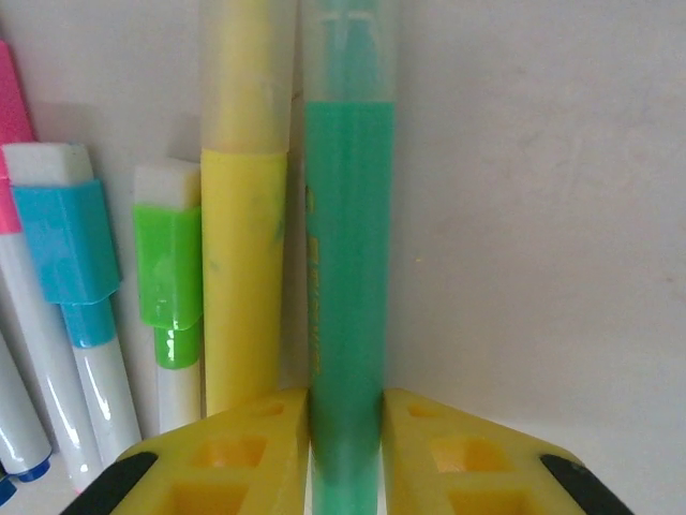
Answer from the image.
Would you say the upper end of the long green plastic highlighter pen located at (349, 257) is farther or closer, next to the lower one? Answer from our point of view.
Closer.
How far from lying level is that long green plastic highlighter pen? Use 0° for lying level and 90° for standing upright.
2°.
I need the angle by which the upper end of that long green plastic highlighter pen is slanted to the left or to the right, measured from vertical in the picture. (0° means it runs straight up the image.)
0°.
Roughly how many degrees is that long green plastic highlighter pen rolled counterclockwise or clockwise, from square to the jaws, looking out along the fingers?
0°.
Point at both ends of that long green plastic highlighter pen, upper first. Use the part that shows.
(351, 0) and (347, 514)
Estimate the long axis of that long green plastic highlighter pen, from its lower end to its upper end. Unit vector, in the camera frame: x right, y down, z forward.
[0.00, -0.95, -0.31]
